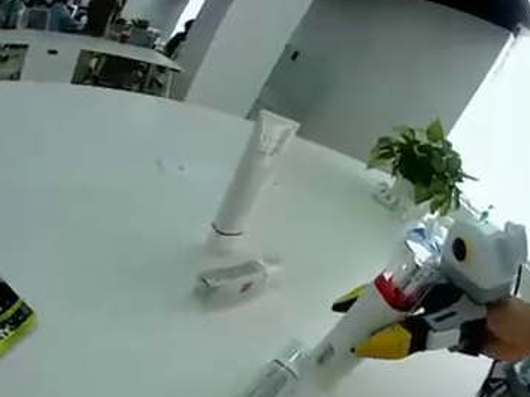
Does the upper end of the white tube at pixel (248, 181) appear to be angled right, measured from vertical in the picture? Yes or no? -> yes
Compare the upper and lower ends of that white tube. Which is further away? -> lower
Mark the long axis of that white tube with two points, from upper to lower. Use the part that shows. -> (280, 115) and (218, 249)
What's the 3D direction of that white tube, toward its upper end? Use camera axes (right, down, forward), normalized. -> [0.41, -0.84, -0.36]
